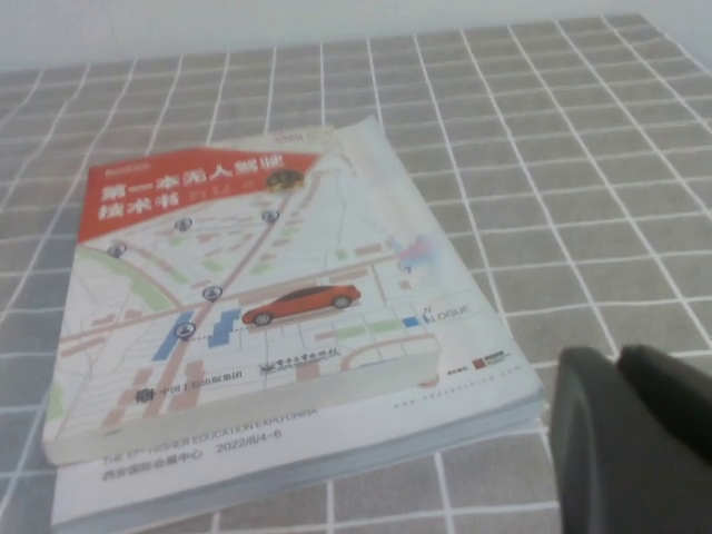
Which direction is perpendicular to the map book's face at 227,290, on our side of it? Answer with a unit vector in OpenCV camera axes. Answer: (-0.08, -0.78, -0.62)
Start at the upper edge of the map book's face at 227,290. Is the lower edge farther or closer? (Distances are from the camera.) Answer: Closer.
